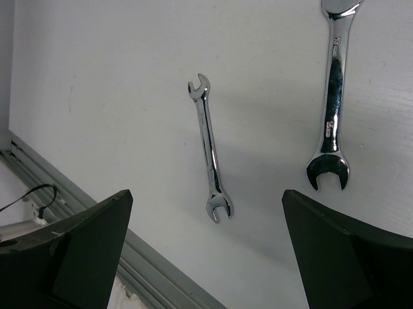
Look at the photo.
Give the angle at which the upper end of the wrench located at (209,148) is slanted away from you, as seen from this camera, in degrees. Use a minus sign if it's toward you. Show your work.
Ends: upper (197,73); lower (220,222)
Axis, lower to upper (right, down, forward): x=-0.15, y=-0.99, z=0.05
Result: 5

